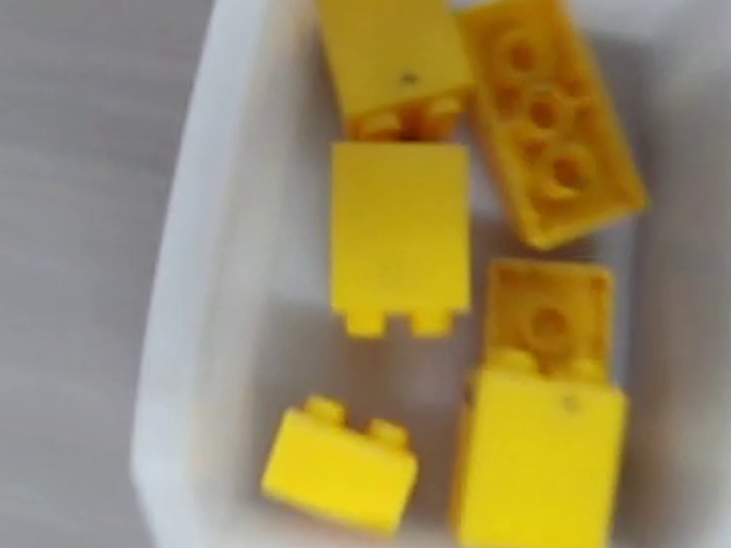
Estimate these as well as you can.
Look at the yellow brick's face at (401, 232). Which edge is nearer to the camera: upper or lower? lower
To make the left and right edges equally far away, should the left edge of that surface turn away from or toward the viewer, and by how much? 0°
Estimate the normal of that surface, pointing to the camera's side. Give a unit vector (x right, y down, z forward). x=-0.05, y=-0.10, z=-0.99
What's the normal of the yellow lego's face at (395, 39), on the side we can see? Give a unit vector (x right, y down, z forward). x=-0.01, y=-0.11, z=-0.99
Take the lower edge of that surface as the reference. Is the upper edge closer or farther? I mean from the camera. farther
